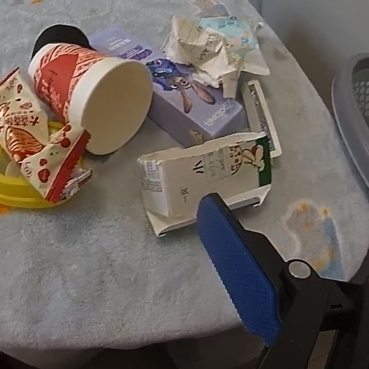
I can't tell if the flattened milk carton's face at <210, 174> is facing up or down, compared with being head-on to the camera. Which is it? down
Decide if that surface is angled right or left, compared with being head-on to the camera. right
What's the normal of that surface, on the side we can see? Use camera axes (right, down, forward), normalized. (0.37, 0.23, -0.90)
